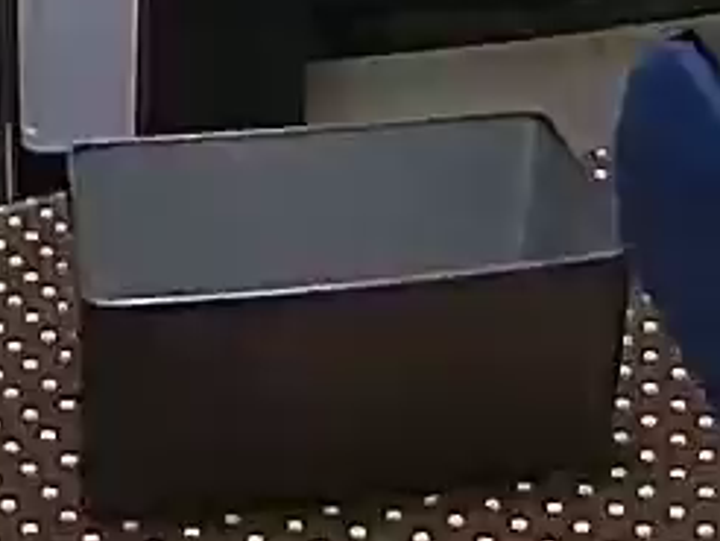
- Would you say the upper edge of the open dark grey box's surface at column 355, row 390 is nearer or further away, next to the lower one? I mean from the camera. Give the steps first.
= Normal (right, down, forward): (0.21, 0.48, -0.85)
Result: Nearer
